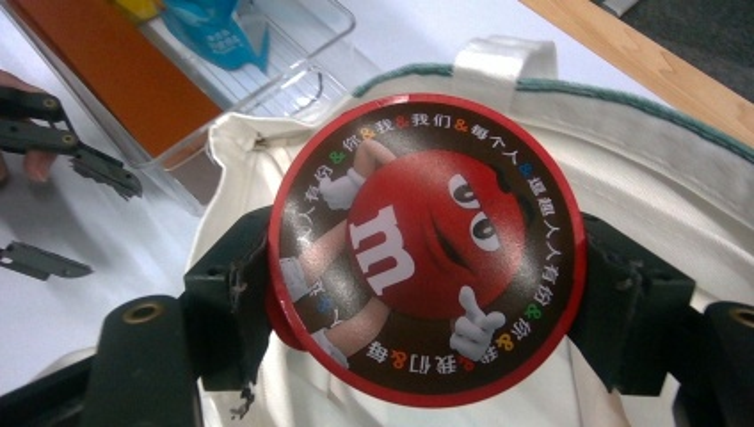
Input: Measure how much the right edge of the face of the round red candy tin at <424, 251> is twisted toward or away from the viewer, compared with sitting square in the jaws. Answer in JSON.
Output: {"direction": "toward", "degrees": 1}
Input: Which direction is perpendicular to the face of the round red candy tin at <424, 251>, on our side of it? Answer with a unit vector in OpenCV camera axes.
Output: [-0.01, -0.17, -0.99]
